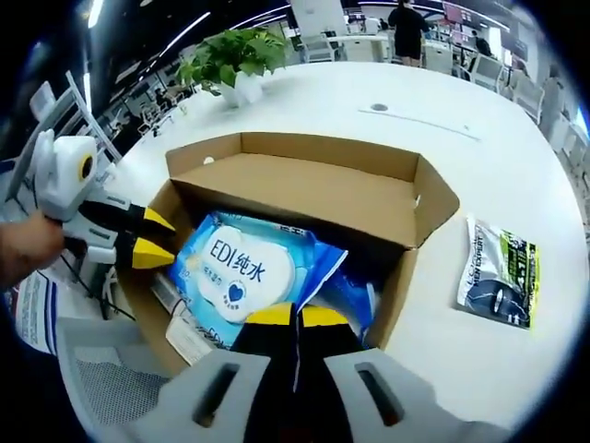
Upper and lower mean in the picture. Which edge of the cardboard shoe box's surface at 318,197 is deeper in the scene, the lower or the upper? upper
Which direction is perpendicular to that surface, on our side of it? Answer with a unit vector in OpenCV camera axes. x=0.00, y=-0.86, z=-0.52
